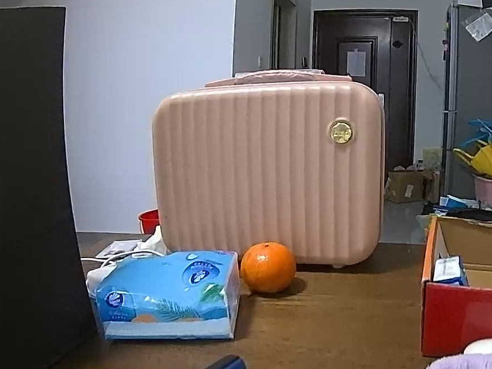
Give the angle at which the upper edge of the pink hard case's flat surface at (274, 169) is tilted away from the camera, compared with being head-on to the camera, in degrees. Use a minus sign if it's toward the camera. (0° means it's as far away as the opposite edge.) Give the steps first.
Normal (right, down, forward): (-0.32, 0.18, -0.93)
Result: -8
